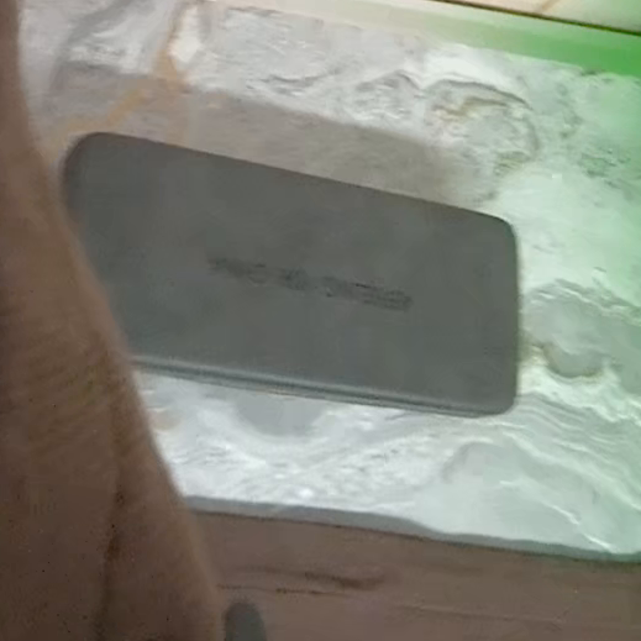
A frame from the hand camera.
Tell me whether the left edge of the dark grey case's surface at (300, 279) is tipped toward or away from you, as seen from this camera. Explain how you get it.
Normal (right, down, forward): x=0.44, y=-0.07, z=-0.90
Result: toward

